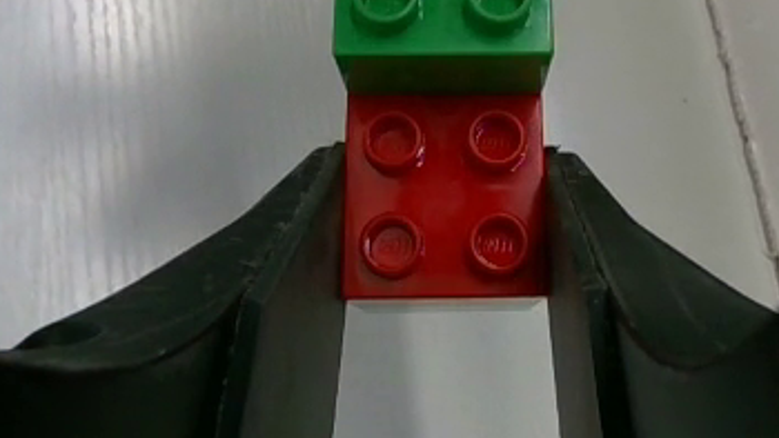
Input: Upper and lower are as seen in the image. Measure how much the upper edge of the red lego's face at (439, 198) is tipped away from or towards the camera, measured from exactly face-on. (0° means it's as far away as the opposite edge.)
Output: 4° away
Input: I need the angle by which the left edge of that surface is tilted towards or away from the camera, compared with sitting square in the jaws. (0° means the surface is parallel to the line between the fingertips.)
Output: 2° towards
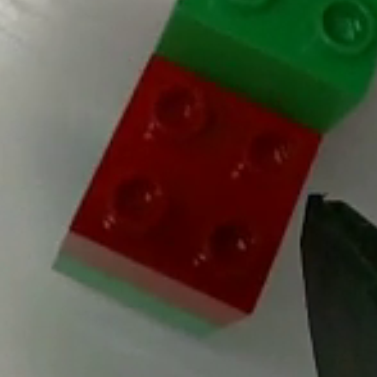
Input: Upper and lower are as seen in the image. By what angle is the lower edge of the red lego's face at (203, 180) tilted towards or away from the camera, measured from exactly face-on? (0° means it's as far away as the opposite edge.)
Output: 2° towards
